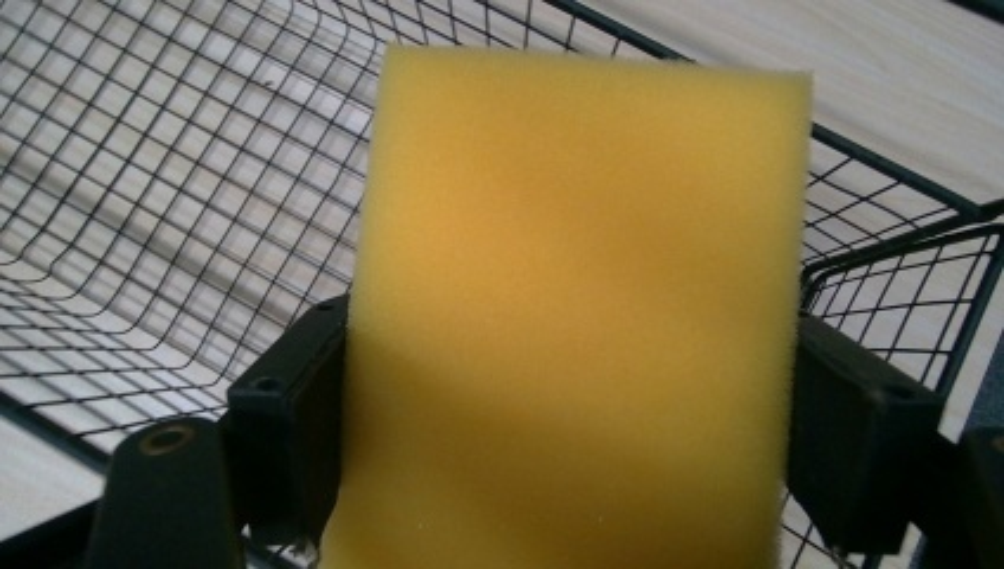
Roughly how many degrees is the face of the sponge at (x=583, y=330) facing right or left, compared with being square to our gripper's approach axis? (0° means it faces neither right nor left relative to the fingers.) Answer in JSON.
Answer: {"direction": "left", "degrees": 4}
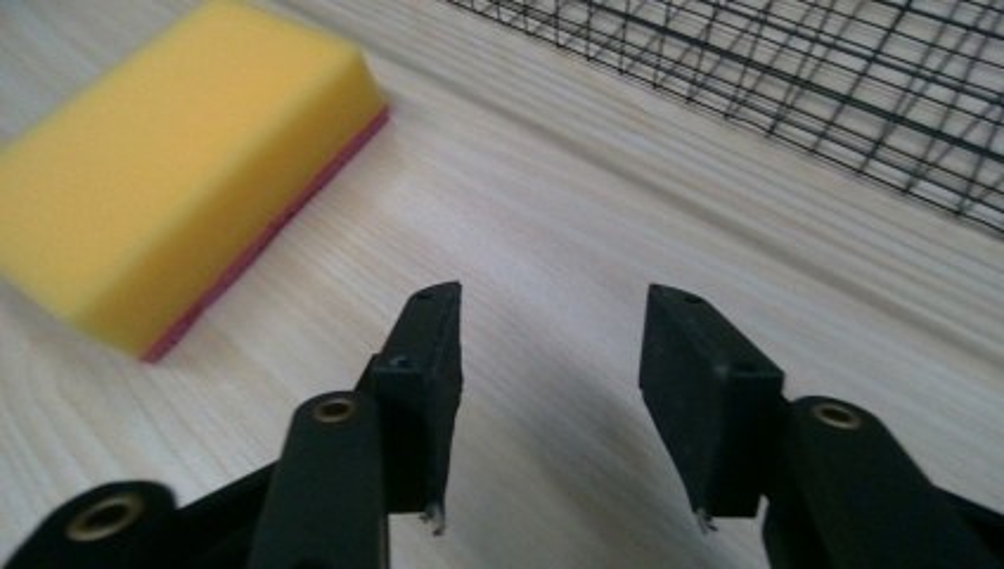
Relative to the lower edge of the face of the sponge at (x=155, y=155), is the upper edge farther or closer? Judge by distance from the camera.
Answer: Farther
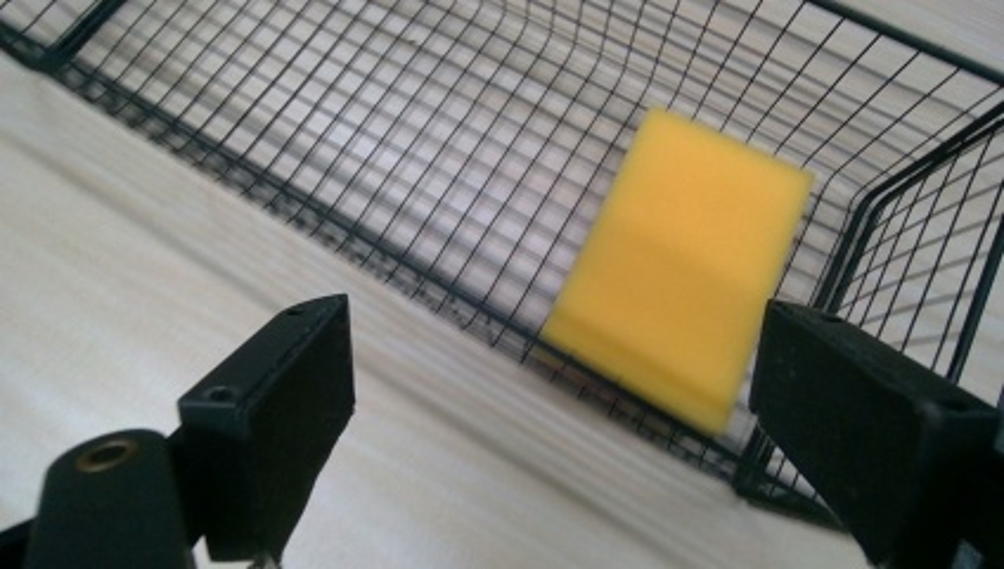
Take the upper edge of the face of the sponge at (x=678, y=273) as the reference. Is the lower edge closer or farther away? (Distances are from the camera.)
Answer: Closer
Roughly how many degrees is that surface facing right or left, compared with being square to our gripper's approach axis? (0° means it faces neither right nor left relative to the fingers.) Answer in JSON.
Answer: {"direction": "left", "degrees": 3}
